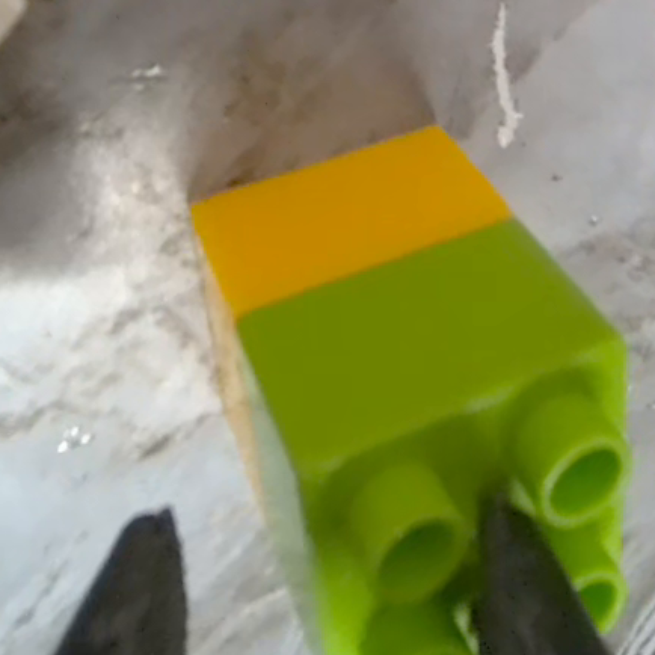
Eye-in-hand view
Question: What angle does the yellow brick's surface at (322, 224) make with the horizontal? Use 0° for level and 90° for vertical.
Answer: 87 degrees

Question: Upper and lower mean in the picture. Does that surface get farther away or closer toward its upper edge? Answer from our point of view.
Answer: farther away

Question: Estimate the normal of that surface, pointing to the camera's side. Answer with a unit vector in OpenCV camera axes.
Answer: x=-0.09, y=-0.70, z=-0.71

